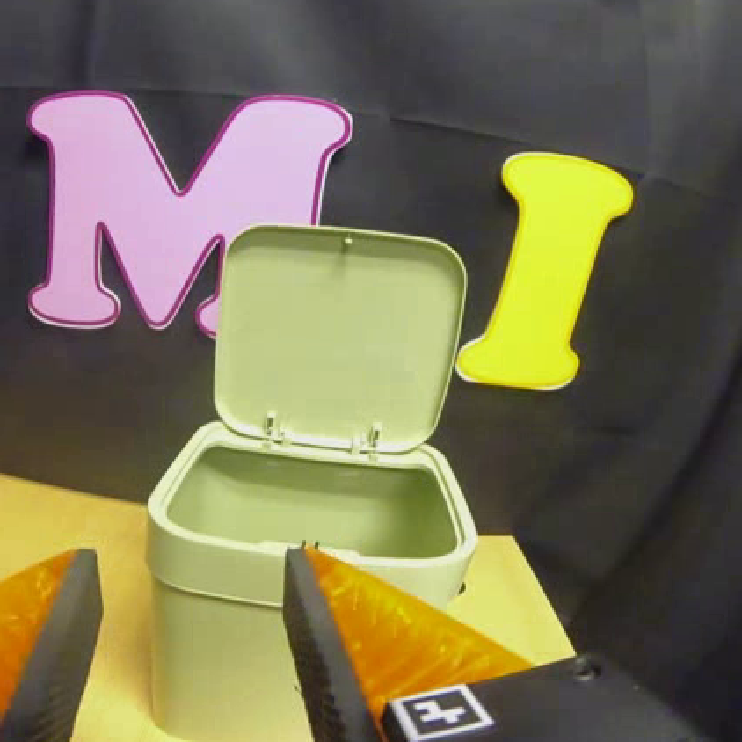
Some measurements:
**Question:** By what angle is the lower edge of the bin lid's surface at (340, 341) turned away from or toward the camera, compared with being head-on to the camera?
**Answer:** 17° away from the camera.

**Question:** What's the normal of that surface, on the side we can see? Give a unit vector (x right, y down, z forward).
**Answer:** x=0.01, y=0.35, z=-0.94

